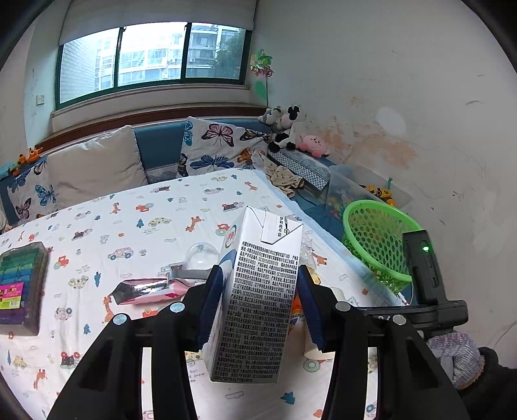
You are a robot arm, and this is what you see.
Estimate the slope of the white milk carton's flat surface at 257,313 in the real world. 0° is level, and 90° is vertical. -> 34°
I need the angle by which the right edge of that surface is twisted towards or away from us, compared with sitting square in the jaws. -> 12° away
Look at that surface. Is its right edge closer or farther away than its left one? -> farther away
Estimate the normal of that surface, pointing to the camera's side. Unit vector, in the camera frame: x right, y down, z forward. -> x=0.23, y=-0.36, z=-0.90
